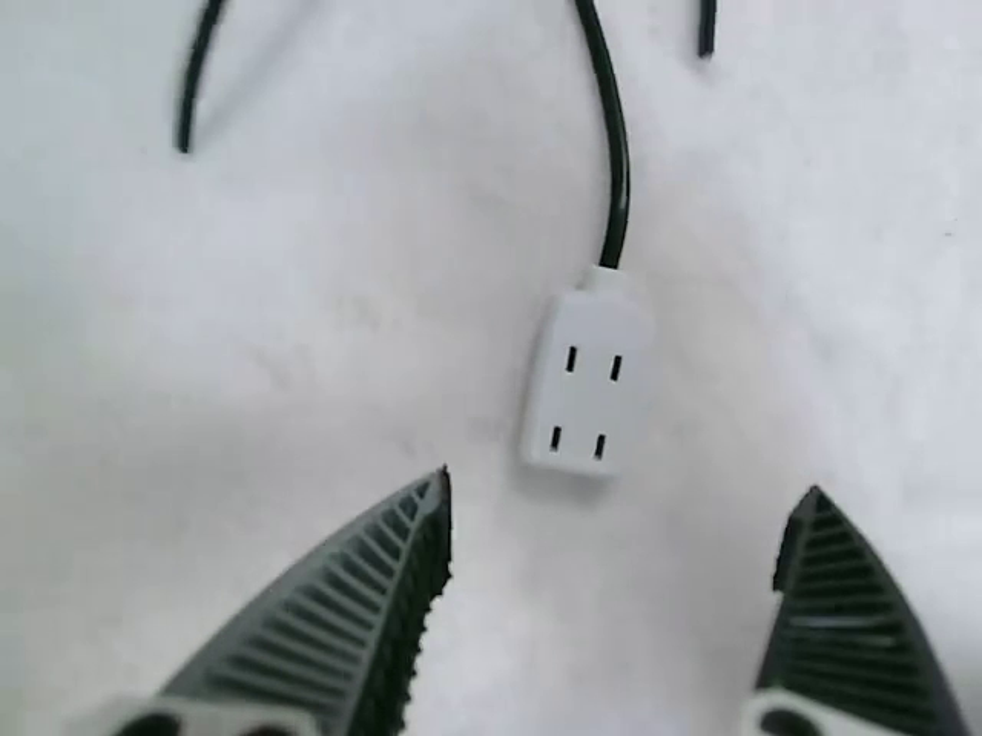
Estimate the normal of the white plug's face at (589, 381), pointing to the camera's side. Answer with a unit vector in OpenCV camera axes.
[-0.01, 0.26, -0.96]

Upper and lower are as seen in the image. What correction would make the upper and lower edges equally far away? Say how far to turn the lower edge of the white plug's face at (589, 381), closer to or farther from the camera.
turn it closer to the camera by 17 deg

